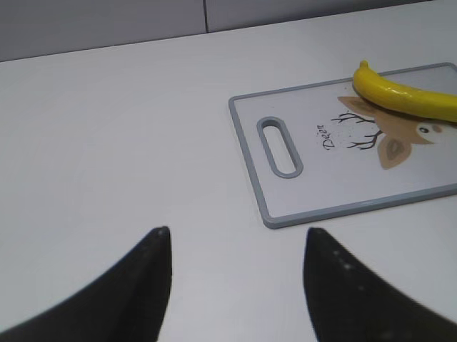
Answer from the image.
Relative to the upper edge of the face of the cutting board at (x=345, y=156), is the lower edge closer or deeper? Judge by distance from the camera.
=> Closer
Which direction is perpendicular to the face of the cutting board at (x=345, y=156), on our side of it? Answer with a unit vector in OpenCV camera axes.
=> [-0.04, -0.63, -0.78]
